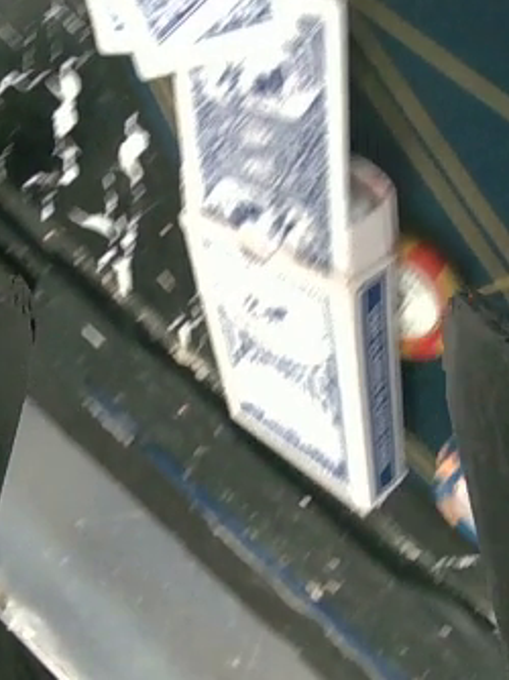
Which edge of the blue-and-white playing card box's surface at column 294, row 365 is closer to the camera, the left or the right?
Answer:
Right.
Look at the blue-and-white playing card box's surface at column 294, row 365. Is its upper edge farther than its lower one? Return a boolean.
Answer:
False
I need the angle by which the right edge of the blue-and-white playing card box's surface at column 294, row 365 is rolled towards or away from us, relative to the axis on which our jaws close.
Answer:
Towards by 45°.
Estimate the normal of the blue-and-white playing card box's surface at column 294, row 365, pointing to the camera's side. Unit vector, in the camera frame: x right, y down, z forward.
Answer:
(-0.70, 0.53, -0.48)
